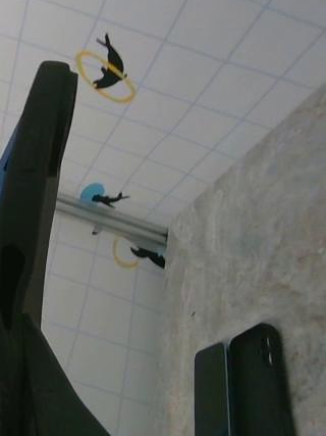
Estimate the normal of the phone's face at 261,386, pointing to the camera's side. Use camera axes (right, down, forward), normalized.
[-0.89, -0.30, -0.34]
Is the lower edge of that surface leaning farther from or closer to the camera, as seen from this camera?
Closer.
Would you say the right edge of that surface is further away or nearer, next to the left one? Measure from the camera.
Nearer.
